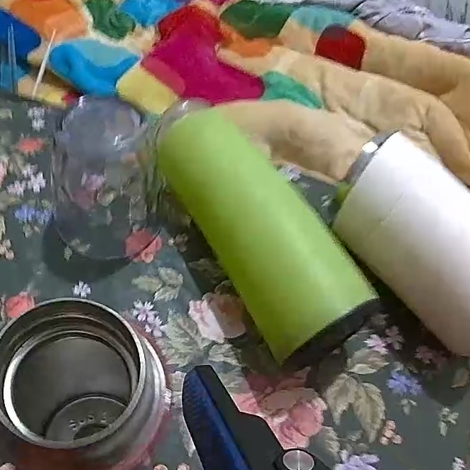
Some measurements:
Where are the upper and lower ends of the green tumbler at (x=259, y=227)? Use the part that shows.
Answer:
(x=176, y=112) and (x=332, y=348)
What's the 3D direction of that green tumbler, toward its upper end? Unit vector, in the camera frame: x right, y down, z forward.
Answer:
[-0.48, -0.75, 0.46]
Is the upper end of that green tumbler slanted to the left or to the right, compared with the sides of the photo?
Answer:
left
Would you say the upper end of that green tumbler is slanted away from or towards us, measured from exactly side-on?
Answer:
away
